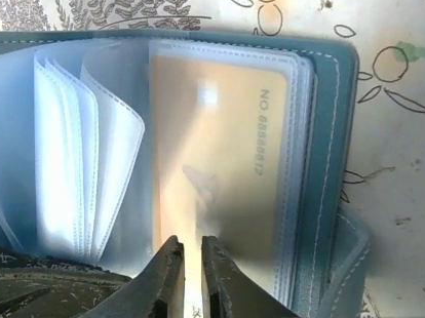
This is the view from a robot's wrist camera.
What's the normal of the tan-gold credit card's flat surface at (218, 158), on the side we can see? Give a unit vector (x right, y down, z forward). [-0.70, 0.20, -0.68]
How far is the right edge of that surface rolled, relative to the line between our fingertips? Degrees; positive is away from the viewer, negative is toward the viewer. -46
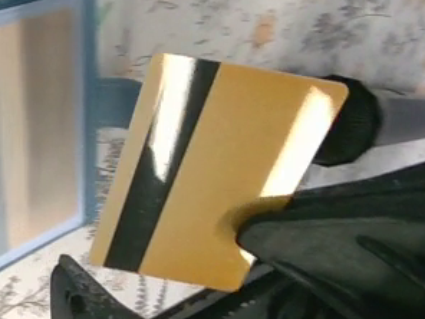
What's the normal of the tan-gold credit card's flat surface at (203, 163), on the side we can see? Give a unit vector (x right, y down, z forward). [0.10, 0.48, -0.87]
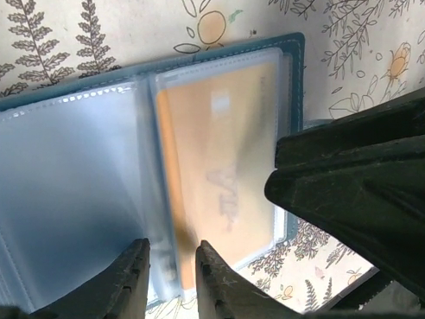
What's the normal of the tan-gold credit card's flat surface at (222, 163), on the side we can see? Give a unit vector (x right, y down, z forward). [0.60, 0.25, -0.76]
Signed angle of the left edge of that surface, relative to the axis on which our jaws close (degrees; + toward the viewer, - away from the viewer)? 32
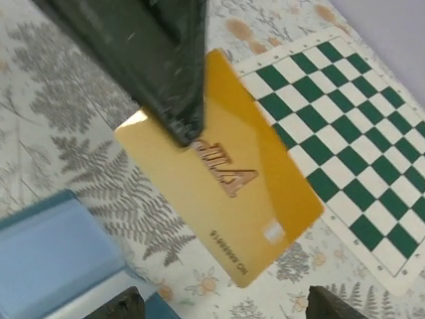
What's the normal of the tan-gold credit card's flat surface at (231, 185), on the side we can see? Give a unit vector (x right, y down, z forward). [0.35, 0.00, -0.94]
